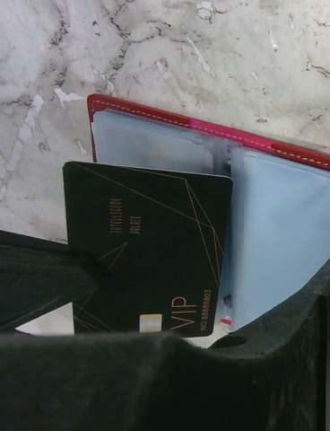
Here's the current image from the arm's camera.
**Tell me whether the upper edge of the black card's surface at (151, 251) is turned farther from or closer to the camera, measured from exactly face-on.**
Closer to the camera.

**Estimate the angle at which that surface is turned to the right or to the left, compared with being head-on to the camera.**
To the left by 3°.

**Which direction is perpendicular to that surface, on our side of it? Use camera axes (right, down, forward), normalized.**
(-0.04, 0.37, -0.93)

